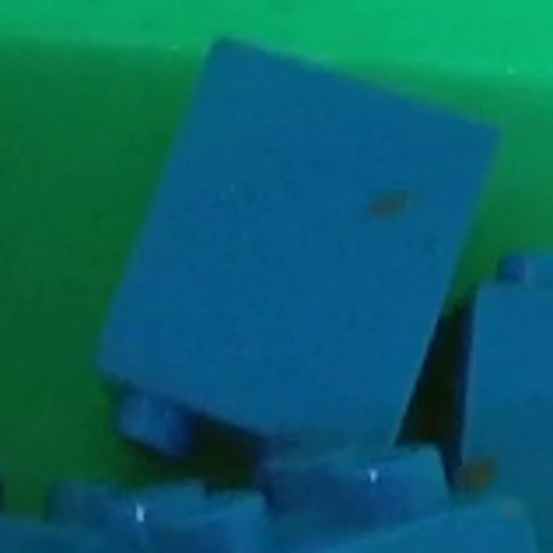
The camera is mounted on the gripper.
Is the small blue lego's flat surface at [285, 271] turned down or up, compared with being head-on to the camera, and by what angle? 12° up
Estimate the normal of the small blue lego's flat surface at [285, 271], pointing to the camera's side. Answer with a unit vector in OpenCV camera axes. (0.03, -0.21, -0.98)
